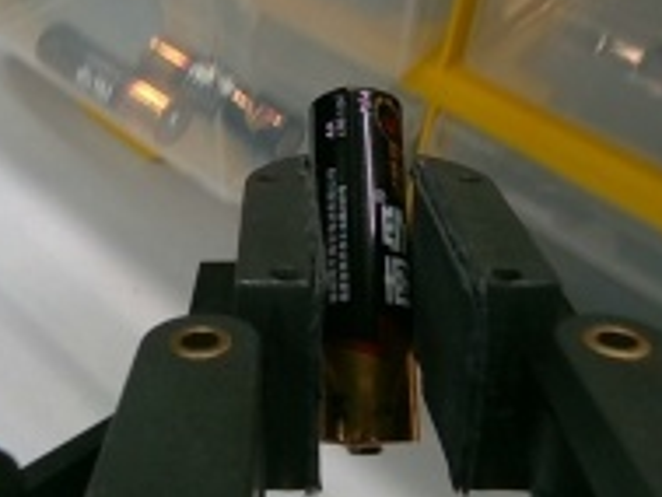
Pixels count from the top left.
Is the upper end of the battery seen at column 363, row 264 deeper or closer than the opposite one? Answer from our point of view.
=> Deeper.
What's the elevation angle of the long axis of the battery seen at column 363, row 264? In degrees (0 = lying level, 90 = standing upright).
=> 20°.
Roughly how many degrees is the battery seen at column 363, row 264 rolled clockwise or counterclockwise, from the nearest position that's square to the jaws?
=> 1° counterclockwise.
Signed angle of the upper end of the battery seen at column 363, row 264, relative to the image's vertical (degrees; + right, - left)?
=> -3
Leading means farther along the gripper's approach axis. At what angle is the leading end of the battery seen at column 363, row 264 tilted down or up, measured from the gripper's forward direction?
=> 47° up.
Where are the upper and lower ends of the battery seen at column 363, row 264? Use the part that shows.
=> column 354, row 88 and column 373, row 449
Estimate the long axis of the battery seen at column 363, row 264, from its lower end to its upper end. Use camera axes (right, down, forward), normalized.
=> (-0.03, -0.94, 0.35)
